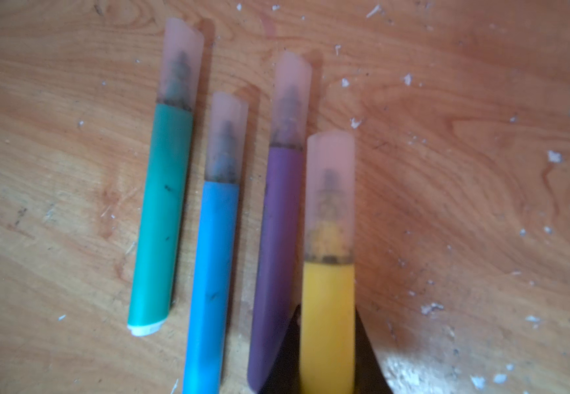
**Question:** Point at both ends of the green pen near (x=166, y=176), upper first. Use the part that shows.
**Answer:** (x=188, y=23) and (x=144, y=335)

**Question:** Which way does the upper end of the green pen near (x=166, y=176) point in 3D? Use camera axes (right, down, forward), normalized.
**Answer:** x=0.14, y=-0.99, z=-0.04

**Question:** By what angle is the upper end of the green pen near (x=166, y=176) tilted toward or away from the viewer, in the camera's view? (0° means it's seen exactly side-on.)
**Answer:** toward the viewer by 2°

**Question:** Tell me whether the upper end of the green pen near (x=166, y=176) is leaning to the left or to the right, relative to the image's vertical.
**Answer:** to the right

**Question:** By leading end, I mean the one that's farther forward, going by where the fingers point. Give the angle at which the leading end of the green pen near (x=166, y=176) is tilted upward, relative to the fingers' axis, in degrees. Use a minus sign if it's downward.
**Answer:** 63

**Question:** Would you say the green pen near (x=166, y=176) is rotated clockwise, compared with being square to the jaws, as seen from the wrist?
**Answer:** yep

